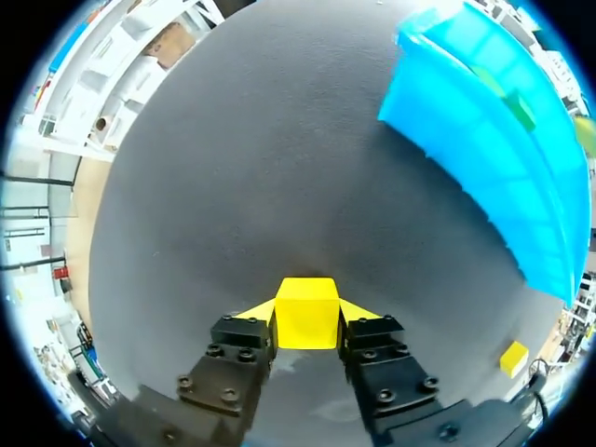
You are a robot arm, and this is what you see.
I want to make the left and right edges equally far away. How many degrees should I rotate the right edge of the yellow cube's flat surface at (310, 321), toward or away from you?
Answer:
Turn it away from me by 2°
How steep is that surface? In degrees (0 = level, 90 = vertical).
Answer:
3°
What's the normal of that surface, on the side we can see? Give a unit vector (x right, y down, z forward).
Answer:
(-0.10, 0.03, -0.99)
